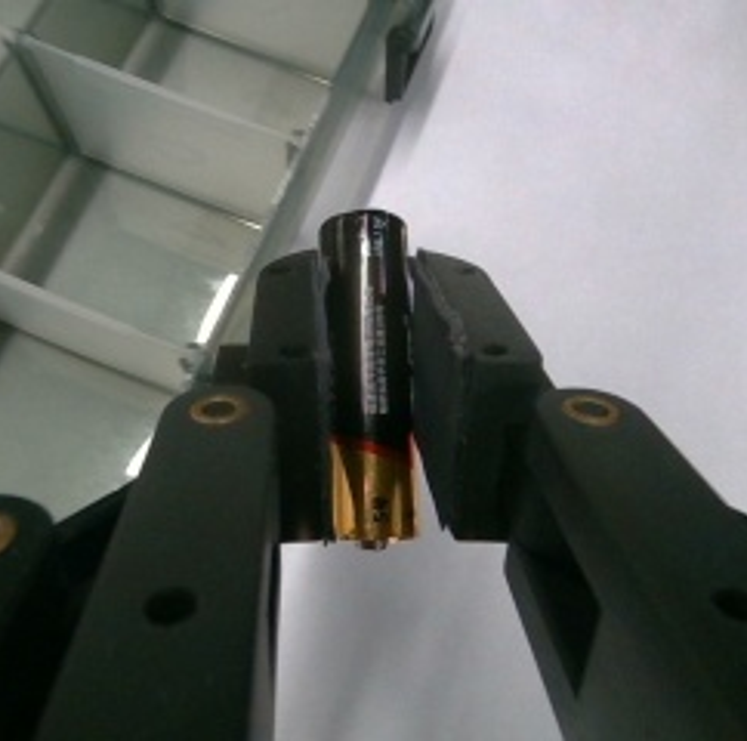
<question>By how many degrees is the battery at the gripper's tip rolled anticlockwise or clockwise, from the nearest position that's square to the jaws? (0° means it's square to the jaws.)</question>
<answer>Anticlockwise by 1 degree.</answer>
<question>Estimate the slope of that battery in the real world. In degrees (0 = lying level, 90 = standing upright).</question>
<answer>5 degrees.</answer>
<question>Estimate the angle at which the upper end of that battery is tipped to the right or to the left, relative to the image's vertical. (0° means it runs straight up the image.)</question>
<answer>Left by 1 degree.</answer>
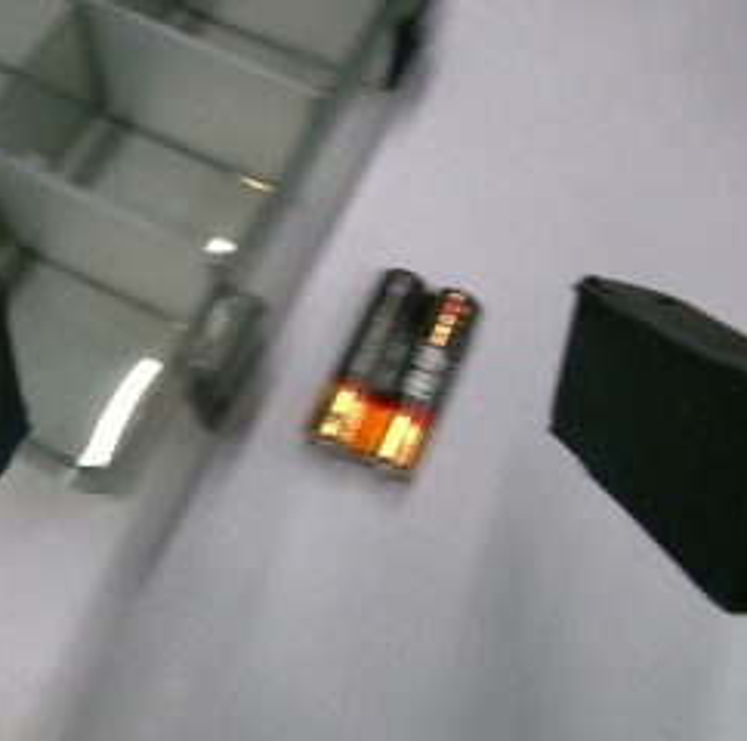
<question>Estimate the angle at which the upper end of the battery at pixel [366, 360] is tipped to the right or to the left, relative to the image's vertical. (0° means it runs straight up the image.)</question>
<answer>Right by 28 degrees.</answer>
